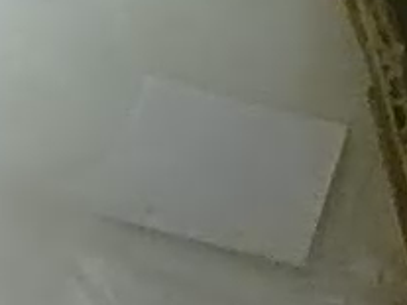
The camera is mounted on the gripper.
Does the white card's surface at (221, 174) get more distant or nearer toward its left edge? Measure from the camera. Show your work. Normal (right, down, forward): [-0.14, -0.43, -0.89]
Result: more distant
